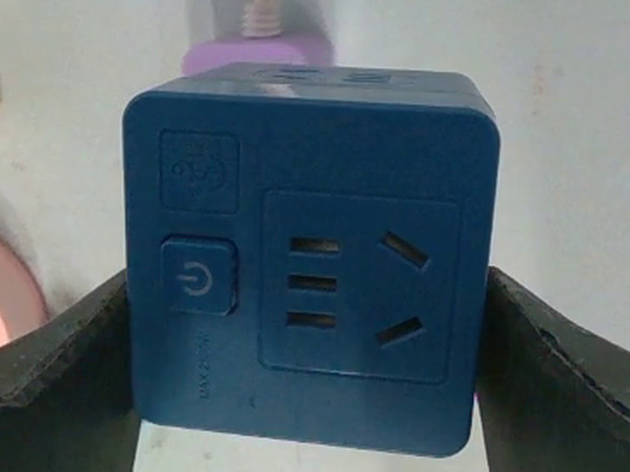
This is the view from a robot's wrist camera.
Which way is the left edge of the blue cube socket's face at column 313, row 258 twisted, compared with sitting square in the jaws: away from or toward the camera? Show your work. Normal (right, down, forward): x=-0.15, y=0.31, z=-0.94
Line between the fingertips: x=1.00, y=-0.01, z=-0.01
Result: Away from the camera
